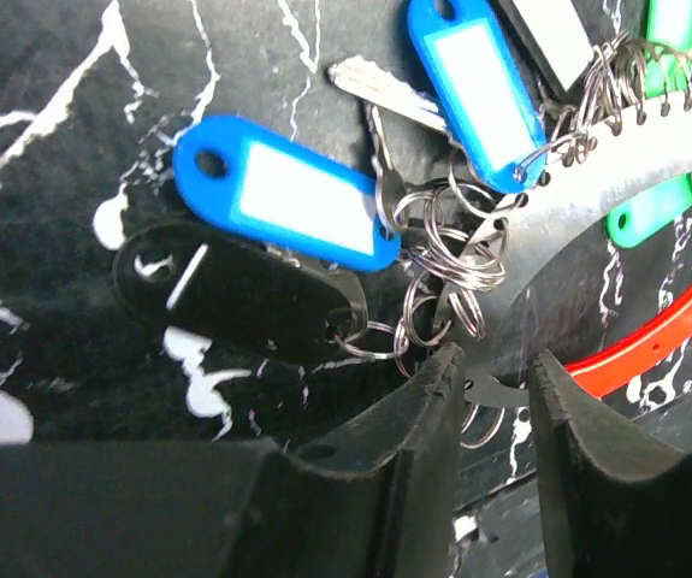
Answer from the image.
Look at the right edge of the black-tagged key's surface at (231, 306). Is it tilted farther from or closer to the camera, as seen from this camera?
farther
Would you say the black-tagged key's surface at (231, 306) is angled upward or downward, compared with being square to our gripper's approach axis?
up
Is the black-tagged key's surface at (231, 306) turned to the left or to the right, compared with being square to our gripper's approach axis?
right
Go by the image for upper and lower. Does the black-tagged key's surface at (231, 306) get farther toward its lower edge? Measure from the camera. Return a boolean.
true
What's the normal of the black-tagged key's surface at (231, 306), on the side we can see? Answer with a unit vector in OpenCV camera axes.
[0.32, 0.32, -0.89]
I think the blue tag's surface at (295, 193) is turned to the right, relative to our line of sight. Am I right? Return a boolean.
true
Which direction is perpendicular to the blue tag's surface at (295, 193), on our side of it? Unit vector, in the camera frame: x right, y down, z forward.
[0.51, 0.10, -0.86]
